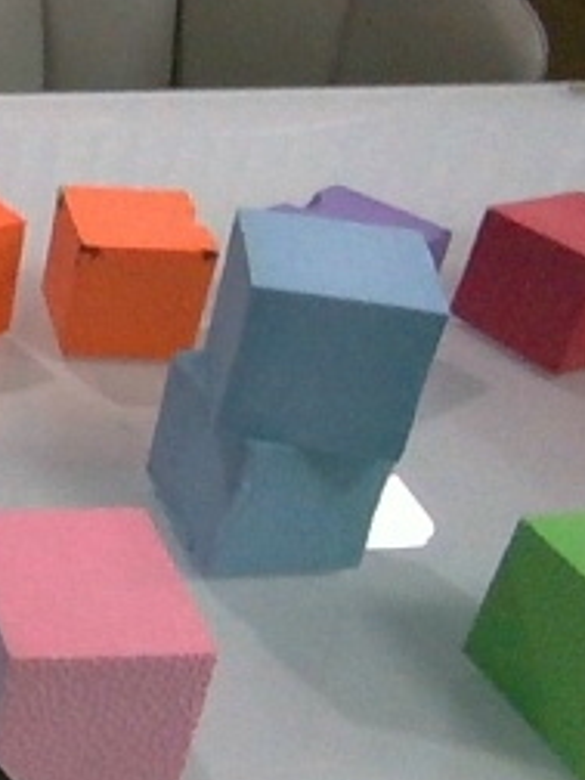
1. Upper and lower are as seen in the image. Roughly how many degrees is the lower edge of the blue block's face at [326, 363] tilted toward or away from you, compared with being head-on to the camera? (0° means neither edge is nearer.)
away by 33 degrees
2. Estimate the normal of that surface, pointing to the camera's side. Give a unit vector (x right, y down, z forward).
[0.07, 0.56, -0.82]
